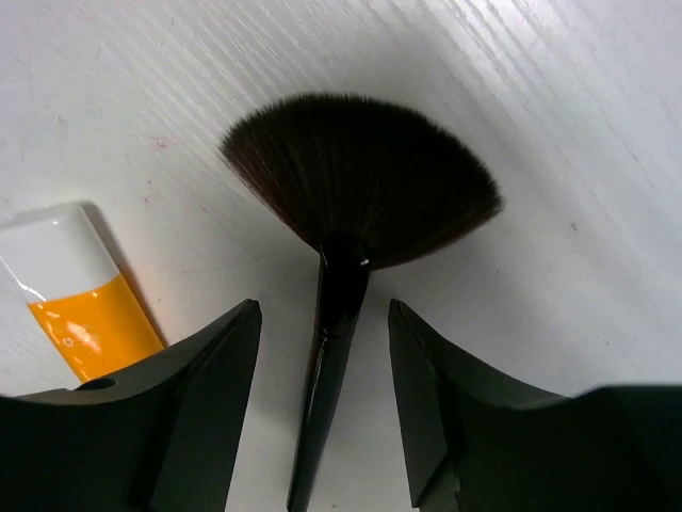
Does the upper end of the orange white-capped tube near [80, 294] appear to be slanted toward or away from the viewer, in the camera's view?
toward
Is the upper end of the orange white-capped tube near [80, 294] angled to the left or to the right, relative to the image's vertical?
left
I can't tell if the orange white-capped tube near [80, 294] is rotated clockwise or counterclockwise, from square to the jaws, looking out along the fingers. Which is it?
CCW
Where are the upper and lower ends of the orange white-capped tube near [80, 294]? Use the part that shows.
[30, 211] and [125, 370]
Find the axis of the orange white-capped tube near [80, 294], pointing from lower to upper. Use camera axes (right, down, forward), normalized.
(-0.27, -0.89, -0.37)
